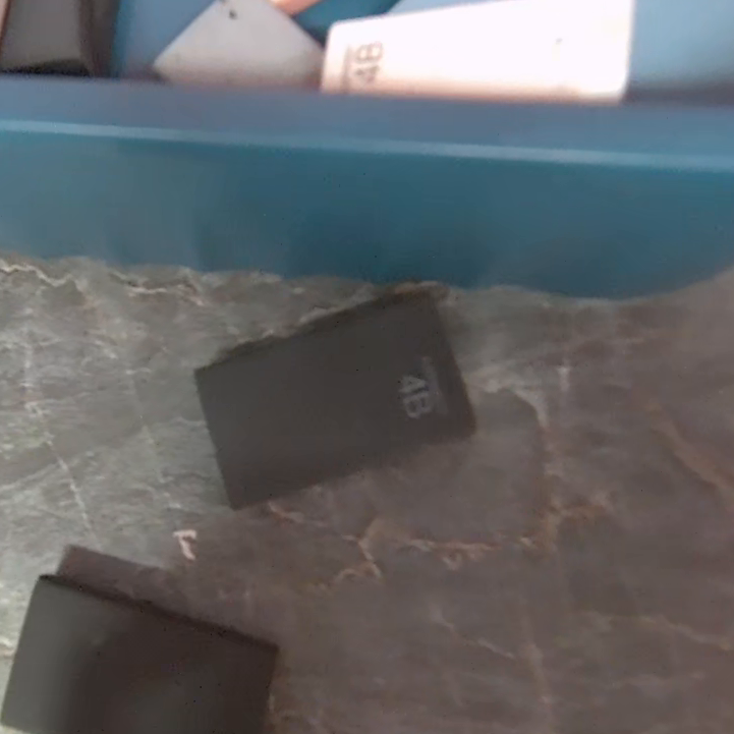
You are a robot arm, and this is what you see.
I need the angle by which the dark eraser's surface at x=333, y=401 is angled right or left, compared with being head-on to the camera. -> 5 degrees right.
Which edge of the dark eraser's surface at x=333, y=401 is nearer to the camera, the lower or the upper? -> The lower edge.
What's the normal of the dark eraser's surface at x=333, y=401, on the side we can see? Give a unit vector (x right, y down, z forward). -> (0.13, -0.23, -0.96)
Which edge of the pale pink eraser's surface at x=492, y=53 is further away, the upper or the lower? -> The upper edge.
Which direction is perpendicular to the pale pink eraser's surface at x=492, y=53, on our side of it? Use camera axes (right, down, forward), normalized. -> (-0.16, -0.25, -0.95)
